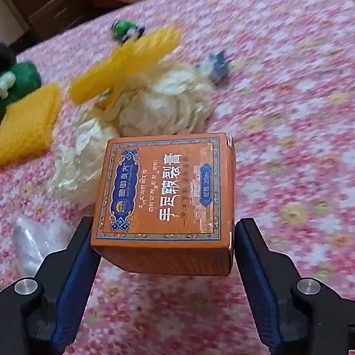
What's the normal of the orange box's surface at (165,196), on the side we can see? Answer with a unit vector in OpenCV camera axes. x=-0.17, y=-0.44, z=-0.88
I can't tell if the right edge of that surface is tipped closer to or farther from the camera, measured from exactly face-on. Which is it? Closer.
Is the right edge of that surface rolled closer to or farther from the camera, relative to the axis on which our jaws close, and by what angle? 11° closer.
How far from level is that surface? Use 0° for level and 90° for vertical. 12°.
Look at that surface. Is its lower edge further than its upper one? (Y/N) N
